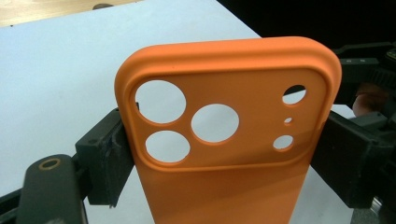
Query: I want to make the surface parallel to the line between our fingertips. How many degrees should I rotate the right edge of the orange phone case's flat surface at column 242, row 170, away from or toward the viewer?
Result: 0 degrees
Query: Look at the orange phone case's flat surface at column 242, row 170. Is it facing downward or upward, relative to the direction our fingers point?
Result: down
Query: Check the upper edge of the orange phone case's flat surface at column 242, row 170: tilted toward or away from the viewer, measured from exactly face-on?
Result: toward
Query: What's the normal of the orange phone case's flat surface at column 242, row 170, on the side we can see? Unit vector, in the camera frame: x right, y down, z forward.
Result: x=0.00, y=0.47, z=-0.88
